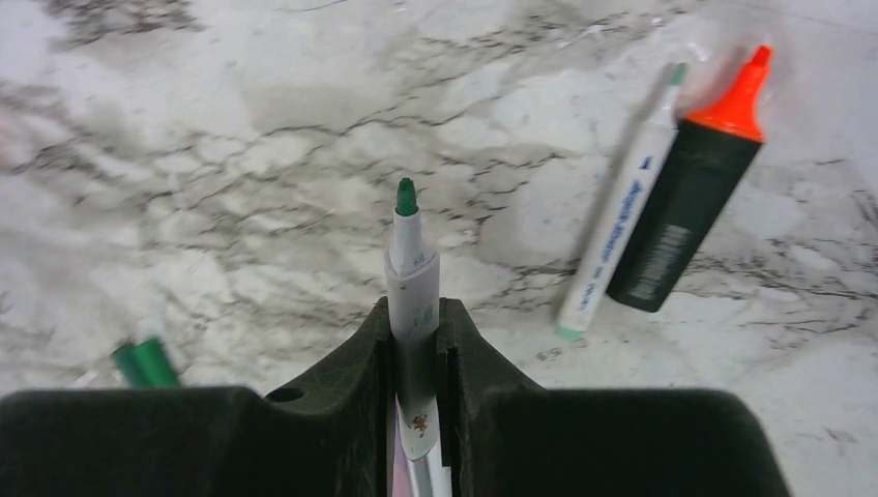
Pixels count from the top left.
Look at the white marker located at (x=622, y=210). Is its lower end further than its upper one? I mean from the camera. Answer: yep
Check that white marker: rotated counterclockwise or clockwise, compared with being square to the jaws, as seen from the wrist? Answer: CW
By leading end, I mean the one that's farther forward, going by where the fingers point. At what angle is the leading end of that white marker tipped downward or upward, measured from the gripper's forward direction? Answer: up by 63 deg
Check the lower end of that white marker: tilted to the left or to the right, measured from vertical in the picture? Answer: left
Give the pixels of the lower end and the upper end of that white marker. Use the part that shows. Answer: (x=565, y=337) and (x=687, y=64)
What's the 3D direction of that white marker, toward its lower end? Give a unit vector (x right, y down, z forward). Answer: [-0.26, 0.89, 0.38]
